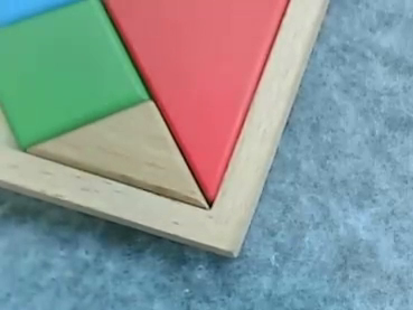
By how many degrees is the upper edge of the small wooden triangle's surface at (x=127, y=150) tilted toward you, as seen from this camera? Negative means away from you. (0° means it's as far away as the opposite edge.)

-23

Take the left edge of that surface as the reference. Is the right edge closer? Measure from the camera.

Yes.

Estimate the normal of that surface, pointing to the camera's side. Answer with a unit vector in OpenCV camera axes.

x=-0.16, y=-0.38, z=-0.91

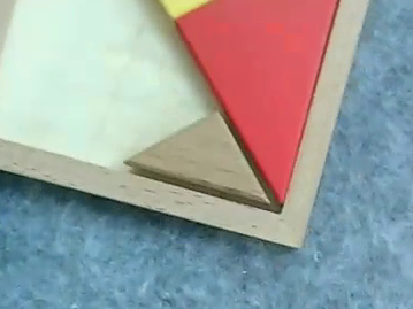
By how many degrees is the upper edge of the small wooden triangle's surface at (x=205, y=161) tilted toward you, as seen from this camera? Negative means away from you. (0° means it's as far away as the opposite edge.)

-12

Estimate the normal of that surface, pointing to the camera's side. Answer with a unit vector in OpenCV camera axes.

x=-0.13, y=-0.22, z=-0.97

